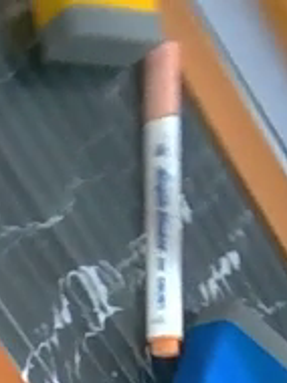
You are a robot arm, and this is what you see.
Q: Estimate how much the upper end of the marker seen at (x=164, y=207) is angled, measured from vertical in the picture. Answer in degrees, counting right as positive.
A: -1
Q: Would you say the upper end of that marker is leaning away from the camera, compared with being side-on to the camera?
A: yep
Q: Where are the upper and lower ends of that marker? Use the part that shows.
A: (x=162, y=43) and (x=165, y=357)
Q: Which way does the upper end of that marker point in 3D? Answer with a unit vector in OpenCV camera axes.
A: (-0.04, -0.94, 0.34)
